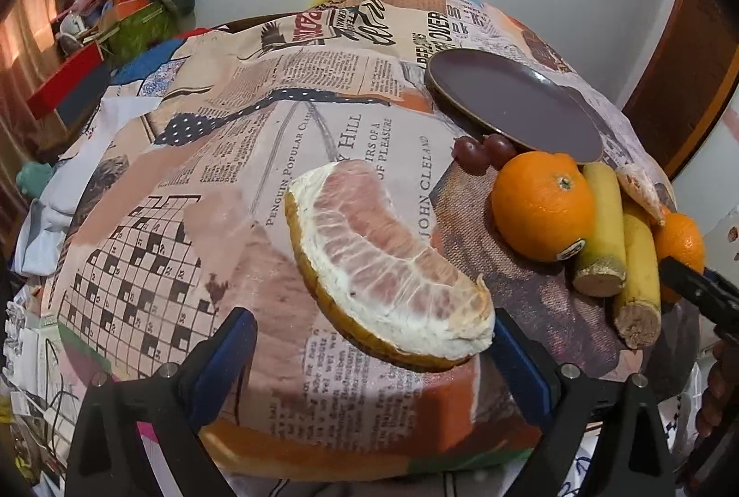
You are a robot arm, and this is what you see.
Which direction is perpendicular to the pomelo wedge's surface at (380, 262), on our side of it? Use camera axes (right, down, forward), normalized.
(0.02, -0.55, -0.83)
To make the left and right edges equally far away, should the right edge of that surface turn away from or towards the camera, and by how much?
turn it towards the camera by 4 deg
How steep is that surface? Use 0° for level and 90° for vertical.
7 deg
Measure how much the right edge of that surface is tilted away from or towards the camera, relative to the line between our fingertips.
away from the camera by 1 deg
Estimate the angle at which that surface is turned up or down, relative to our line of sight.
up by 31 deg
